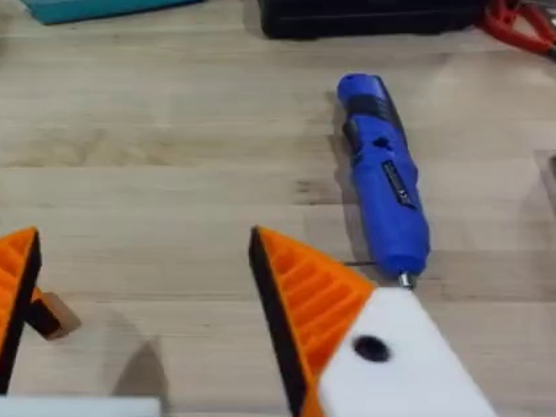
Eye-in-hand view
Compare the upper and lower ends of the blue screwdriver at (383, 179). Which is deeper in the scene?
upper

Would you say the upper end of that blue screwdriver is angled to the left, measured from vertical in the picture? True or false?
true

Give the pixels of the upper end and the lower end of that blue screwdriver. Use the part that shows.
(360, 71) and (406, 288)

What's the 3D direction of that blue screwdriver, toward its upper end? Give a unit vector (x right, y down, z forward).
x=-0.08, y=-0.88, z=0.47

